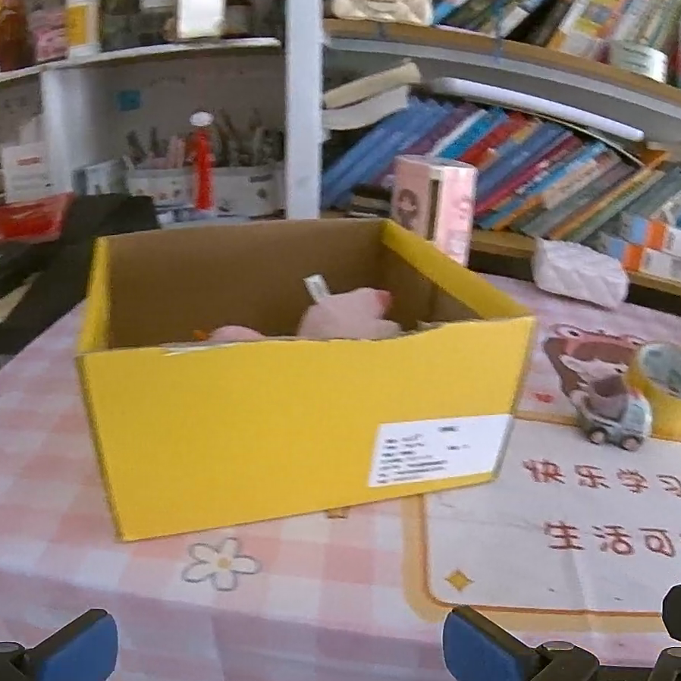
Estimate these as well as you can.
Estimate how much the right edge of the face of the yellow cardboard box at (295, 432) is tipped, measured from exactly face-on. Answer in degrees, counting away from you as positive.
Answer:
18
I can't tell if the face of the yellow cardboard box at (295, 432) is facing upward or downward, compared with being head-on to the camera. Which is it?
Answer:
Downward.
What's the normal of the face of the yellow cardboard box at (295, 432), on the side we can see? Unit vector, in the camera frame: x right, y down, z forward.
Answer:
x=0.33, y=0.43, z=-0.84
